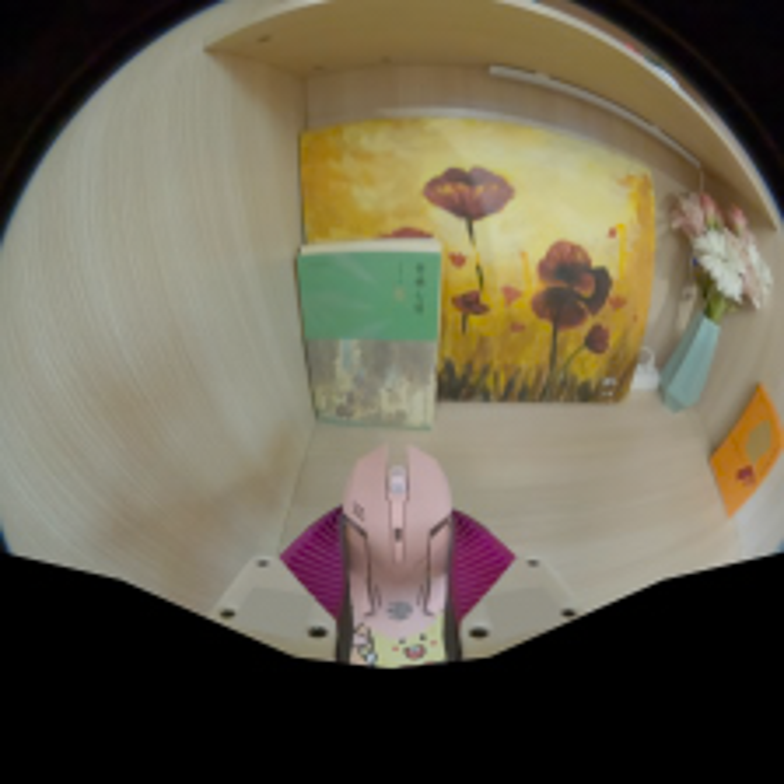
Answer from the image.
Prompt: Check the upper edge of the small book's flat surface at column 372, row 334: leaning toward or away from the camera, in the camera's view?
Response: toward

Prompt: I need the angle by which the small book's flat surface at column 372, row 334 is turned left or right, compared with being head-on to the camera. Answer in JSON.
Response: {"direction": "left", "degrees": 11}

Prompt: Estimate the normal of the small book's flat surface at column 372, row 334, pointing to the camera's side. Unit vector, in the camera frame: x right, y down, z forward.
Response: (-0.13, 0.50, -0.86)

